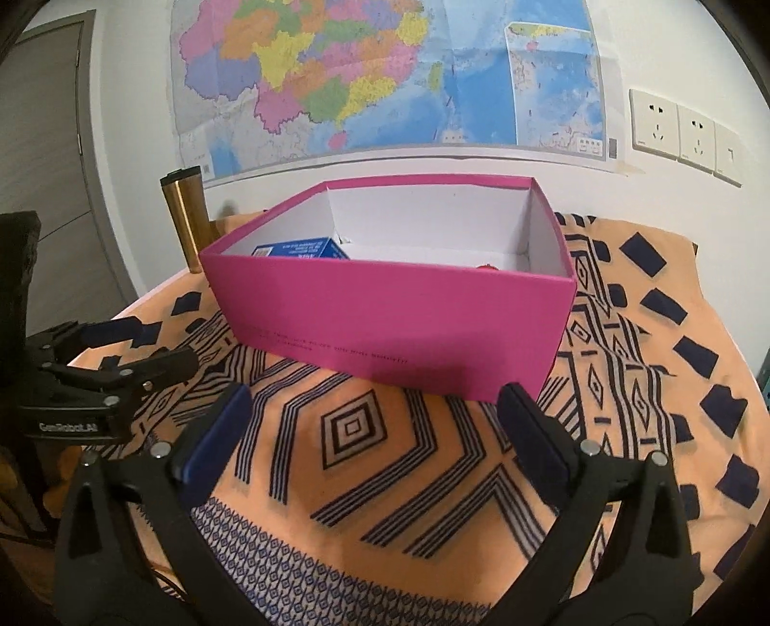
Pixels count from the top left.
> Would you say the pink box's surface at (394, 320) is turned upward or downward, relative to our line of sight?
downward
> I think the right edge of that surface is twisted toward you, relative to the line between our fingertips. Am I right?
yes
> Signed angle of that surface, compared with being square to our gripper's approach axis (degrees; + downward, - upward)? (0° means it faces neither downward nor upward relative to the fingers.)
23
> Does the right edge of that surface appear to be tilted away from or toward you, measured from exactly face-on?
toward me
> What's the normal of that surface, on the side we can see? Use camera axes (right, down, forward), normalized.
(-0.36, 0.59, -0.72)
